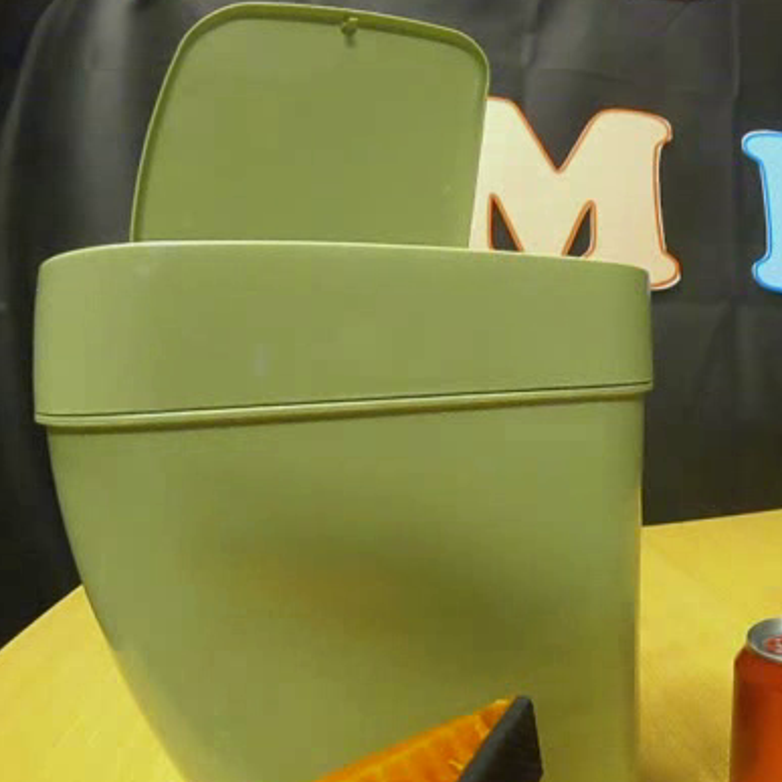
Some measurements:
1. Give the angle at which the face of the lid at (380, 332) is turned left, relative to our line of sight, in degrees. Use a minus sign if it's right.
-10
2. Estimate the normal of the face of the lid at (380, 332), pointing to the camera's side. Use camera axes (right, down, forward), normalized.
x=0.19, y=0.10, z=-0.98
